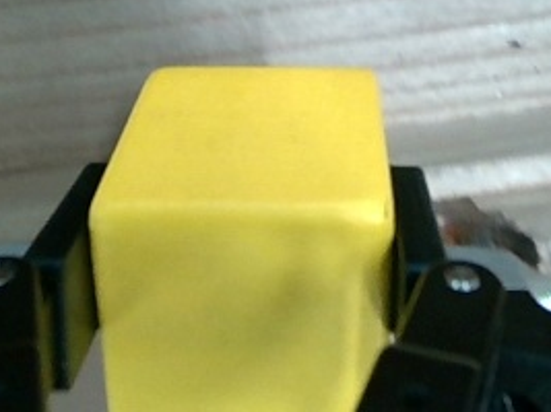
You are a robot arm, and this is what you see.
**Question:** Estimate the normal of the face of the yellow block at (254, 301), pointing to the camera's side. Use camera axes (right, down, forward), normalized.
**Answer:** (-0.05, 0.54, -0.84)

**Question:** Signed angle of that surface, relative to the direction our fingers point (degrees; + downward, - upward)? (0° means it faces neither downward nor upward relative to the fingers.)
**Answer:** 6

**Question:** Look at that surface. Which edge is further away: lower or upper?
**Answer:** Lower.

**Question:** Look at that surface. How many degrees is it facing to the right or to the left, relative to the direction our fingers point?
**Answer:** 1 degree left.

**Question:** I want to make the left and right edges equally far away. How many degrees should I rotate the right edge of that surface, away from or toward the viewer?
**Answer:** Turn it 5 degrees away from the viewer.

